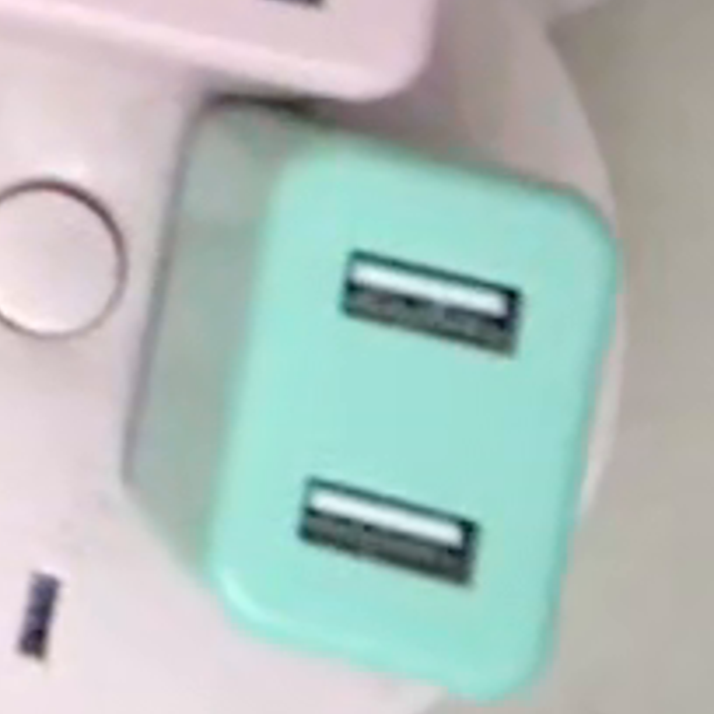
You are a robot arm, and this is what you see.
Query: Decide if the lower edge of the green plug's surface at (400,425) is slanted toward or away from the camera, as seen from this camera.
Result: Away.
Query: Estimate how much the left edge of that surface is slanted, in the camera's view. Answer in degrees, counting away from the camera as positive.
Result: -12
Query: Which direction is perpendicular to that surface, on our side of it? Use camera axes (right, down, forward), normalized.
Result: [0.19, 0.13, -0.97]
